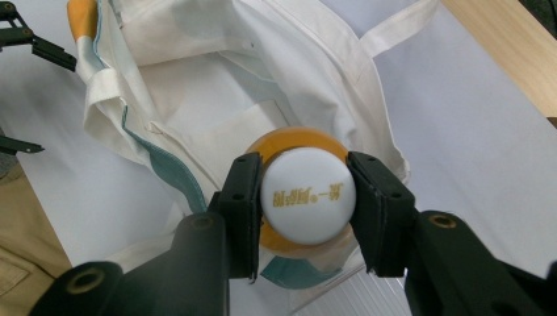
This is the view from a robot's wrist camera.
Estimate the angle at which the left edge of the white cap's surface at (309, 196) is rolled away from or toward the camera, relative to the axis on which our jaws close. 3° toward
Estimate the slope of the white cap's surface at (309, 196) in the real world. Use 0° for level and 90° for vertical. 8°
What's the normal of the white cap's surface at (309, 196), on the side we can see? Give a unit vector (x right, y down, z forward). x=0.07, y=-0.07, z=-1.00
